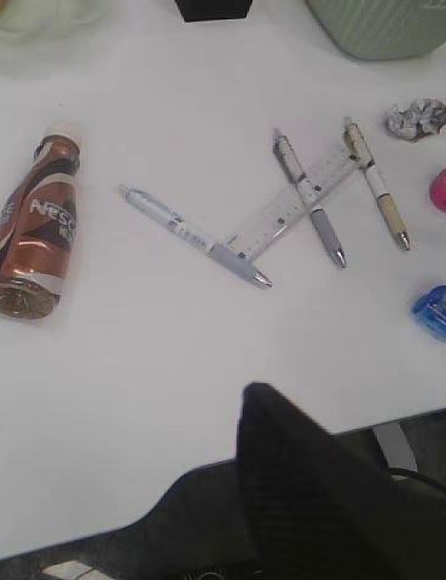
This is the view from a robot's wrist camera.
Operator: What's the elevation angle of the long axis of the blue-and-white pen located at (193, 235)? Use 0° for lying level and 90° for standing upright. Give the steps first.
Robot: Ends: right (270, 286); left (119, 186)
Axis, left to right (right, down, forward): x=0.82, y=0.57, z=0.01
Up: x=0.32, y=-0.44, z=-0.84
Result: 0°
